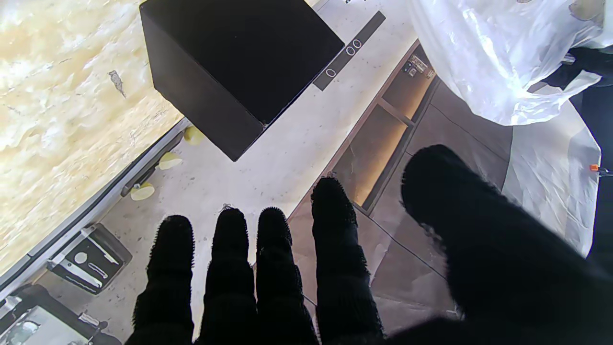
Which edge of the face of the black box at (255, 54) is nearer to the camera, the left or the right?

the left edge

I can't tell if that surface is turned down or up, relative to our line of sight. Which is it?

up

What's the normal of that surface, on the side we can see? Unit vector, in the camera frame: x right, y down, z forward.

(0.43, -0.16, -0.89)

